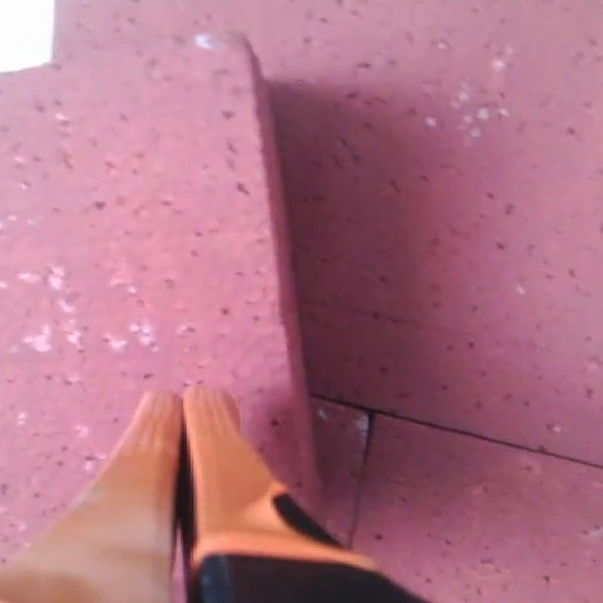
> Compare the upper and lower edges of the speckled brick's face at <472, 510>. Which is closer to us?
Upper
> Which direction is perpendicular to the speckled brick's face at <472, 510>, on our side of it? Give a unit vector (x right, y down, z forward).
(-0.05, 0.20, -0.98)
